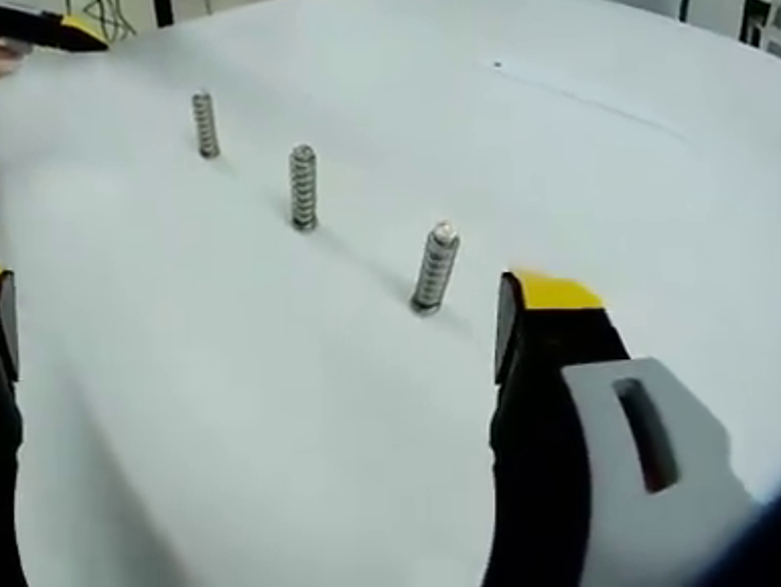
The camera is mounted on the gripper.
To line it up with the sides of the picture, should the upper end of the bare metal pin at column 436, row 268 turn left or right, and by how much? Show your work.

Ends: upper column 448, row 222; lower column 422, row 314
Result: Turn it left by 15 degrees.

